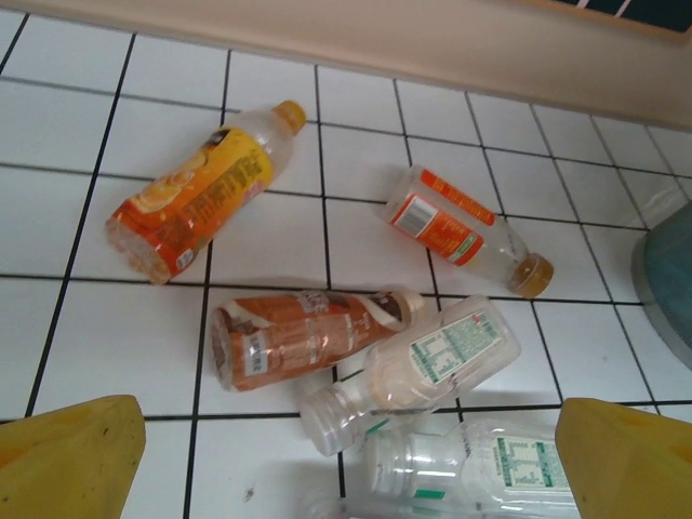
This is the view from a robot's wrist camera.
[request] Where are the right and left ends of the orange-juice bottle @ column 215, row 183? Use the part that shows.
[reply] column 301, row 107 and column 127, row 262
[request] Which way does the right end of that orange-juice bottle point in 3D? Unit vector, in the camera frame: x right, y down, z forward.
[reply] (0.47, -0.67, 0.57)
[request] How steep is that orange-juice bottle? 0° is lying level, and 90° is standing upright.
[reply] 1°
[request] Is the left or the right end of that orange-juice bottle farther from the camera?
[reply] the right end
